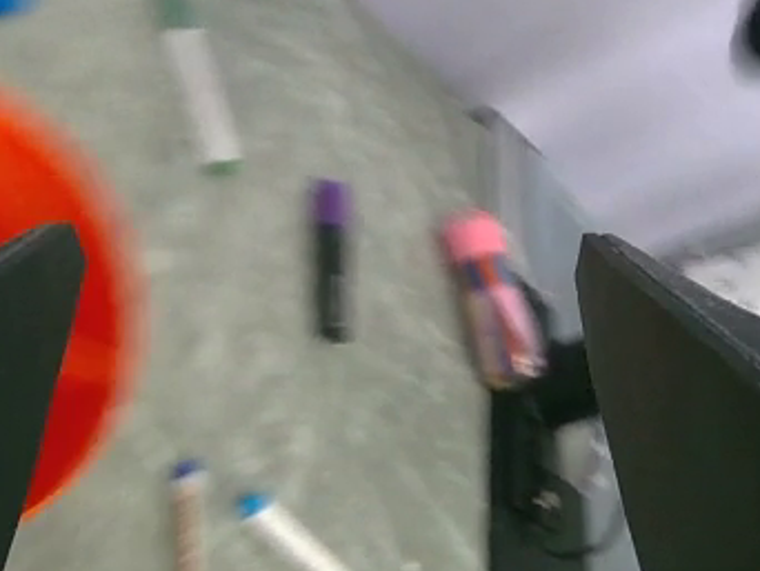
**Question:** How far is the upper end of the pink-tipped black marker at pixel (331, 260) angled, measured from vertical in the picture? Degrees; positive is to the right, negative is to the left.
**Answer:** 0

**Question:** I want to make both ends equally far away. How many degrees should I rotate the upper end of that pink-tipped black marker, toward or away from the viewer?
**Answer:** Turn it toward the viewer by 25°

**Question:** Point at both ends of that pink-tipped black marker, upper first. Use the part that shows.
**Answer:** (330, 180) and (331, 341)

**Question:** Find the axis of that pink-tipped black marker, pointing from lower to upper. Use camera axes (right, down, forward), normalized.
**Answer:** x=-0.03, y=-0.92, z=0.39

